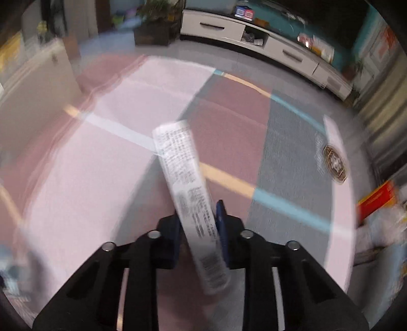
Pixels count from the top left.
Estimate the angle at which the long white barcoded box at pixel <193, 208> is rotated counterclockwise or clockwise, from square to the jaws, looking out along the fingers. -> counterclockwise by 16°
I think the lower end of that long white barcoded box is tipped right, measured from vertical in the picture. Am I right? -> yes
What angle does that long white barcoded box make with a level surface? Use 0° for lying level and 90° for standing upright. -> 20°
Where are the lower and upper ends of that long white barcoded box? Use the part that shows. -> <220, 291> and <170, 123>
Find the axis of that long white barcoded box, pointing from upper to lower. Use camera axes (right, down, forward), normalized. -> [0.27, 0.96, -0.04]
